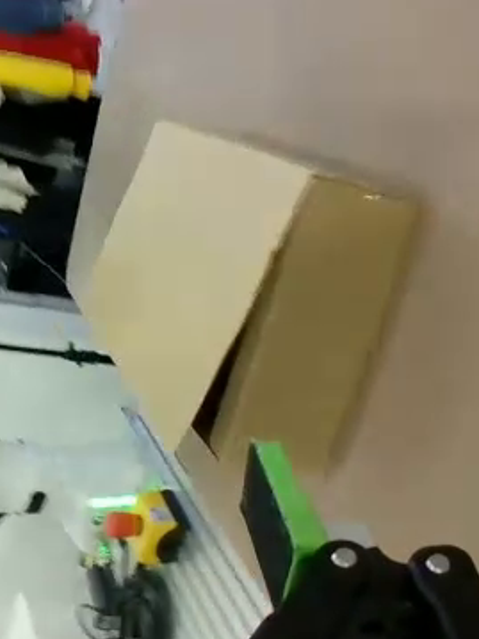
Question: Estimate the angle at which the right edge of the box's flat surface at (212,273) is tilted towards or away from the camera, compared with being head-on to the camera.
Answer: Towards the camera by 62 deg.

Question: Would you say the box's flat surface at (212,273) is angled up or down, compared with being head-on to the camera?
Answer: Up.

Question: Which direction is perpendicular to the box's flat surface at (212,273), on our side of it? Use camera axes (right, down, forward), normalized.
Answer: (-0.85, -0.11, -0.52)

